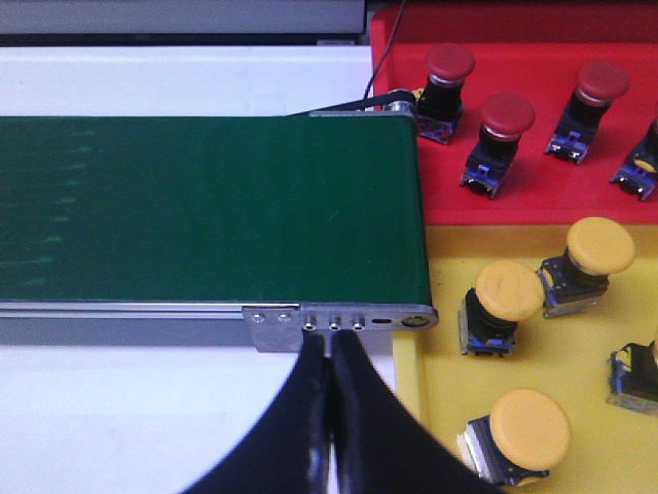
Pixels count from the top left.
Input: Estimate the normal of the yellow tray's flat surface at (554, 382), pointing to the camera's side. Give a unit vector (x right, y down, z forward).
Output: (-0.01, -0.52, -0.85)
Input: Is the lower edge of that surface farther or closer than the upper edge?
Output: closer
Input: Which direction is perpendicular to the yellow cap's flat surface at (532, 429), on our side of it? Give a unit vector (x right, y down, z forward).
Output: (-0.02, -0.54, -0.84)
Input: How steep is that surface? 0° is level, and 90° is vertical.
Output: 2 deg
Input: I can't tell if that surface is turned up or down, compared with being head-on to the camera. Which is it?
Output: up
